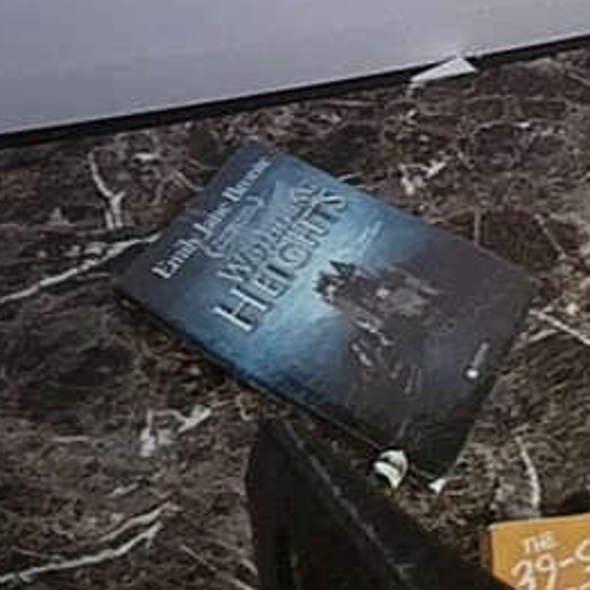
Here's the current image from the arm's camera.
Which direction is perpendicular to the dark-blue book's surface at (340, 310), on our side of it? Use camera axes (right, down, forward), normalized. [0.14, -0.56, -0.82]
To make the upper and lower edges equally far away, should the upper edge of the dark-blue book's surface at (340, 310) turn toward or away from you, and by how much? turn it toward me by 33 degrees
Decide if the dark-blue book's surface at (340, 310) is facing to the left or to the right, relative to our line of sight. to the right
